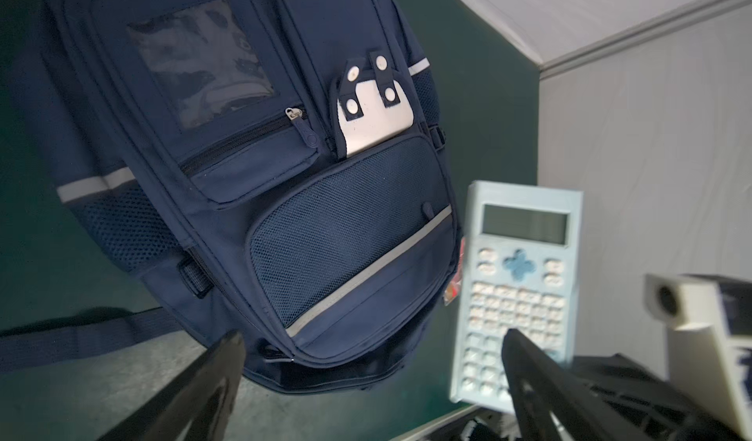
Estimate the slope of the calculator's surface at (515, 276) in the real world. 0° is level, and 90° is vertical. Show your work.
Normal (right, down, forward): [-0.16, -0.08, -0.98]
Up: [0.54, -0.06, -0.84]
Result: 42°.
